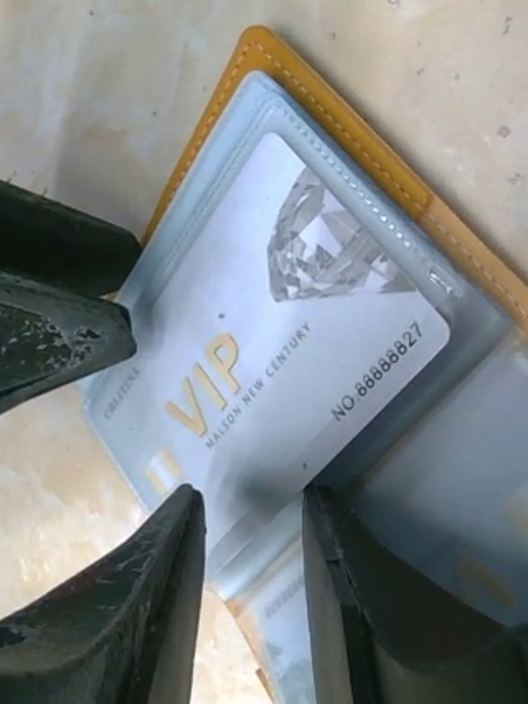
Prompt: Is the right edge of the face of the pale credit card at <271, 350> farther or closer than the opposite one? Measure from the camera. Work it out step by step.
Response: Normal (right, down, forward): [-0.65, 0.04, -0.76]
Result: closer

